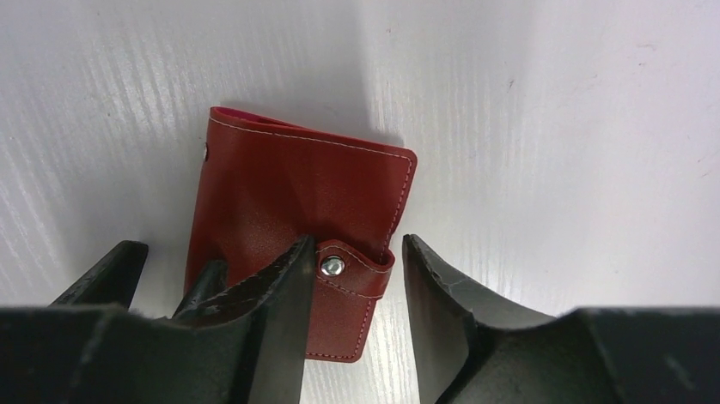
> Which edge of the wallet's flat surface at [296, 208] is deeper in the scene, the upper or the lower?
lower
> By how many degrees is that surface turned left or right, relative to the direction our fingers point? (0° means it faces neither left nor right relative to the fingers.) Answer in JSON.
{"direction": "right", "degrees": 4}
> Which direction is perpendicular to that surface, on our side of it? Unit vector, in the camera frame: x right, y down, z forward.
(0.06, 0.38, -0.92)
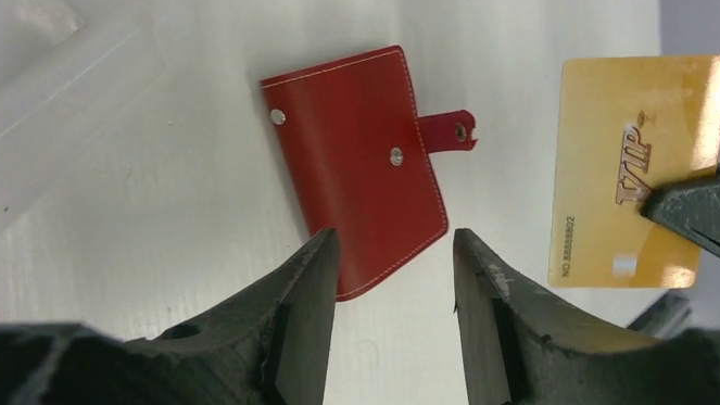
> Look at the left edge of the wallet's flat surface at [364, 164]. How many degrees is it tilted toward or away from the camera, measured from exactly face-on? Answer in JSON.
{"direction": "toward", "degrees": 38}
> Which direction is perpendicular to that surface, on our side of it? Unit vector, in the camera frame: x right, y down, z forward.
(0.61, 0.04, -0.79)
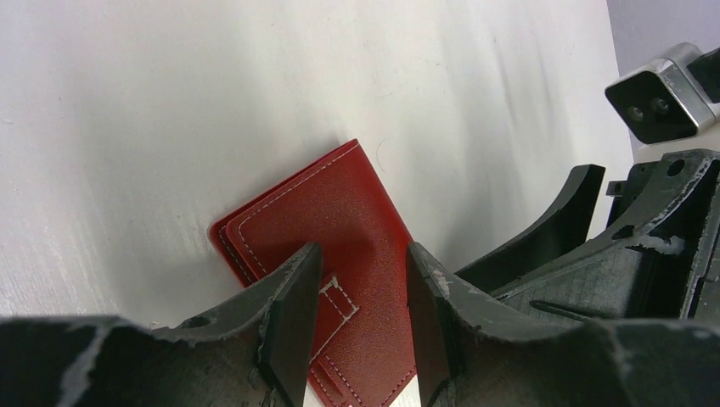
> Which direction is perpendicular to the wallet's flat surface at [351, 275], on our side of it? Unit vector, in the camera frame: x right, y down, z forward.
(0.49, -0.09, -0.87)
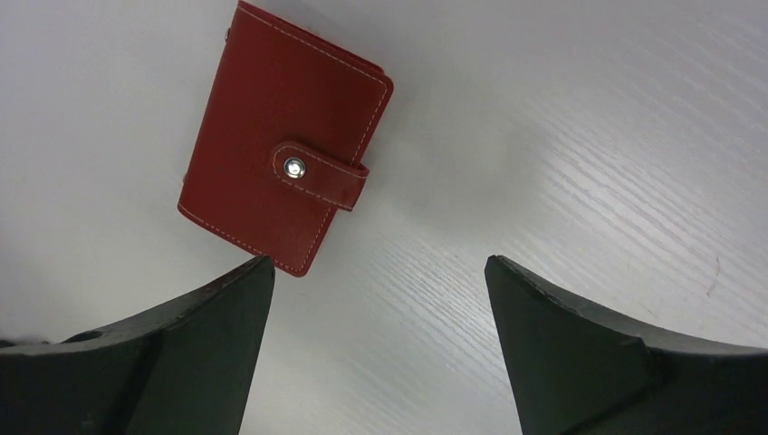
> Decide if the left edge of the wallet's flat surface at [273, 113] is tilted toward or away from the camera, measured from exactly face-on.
away
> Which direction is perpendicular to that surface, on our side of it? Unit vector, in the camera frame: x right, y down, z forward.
(-0.14, 0.29, -0.95)
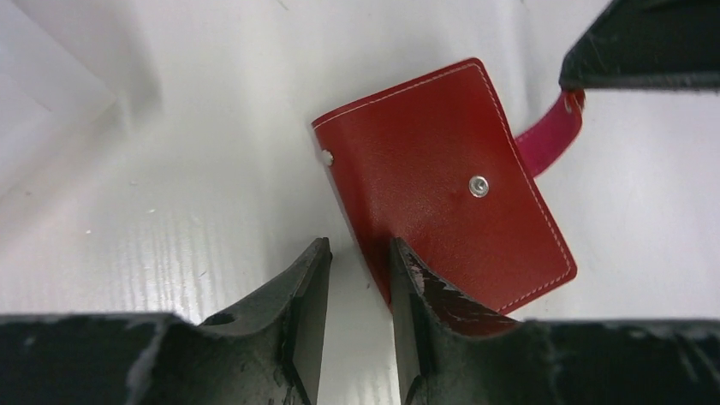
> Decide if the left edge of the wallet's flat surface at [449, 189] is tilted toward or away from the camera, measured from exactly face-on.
toward
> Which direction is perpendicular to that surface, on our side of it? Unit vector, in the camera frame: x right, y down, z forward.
(0.12, -0.05, -0.99)
